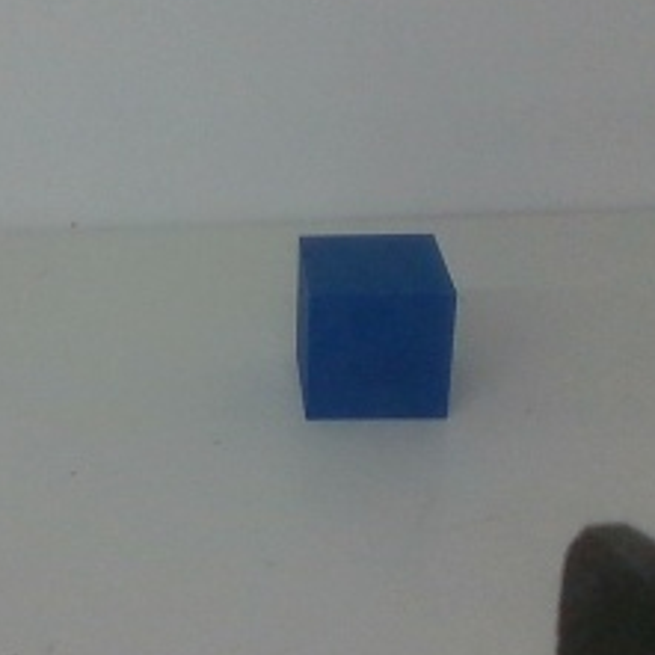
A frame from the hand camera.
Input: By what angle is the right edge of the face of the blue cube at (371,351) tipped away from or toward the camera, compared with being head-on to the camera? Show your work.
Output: Normal (right, down, forward): (0.05, 0.49, -0.87)
Result: Away by 5 deg
